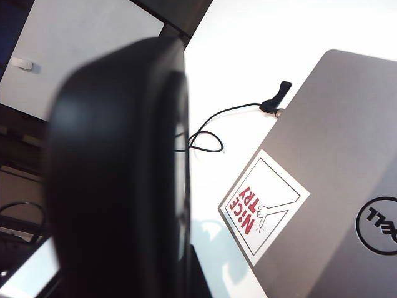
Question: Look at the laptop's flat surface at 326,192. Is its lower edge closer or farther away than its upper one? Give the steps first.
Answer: Normal (right, down, forward): [-0.80, -0.37, -0.47]
Result: closer

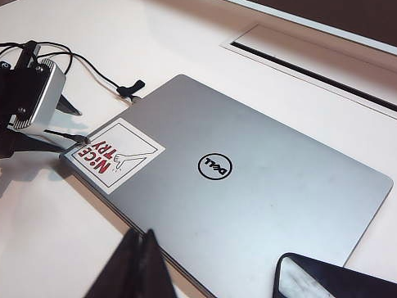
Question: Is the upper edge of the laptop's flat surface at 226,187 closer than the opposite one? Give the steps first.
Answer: Normal (right, down, forward): [-0.02, -0.68, -0.74]
Result: no

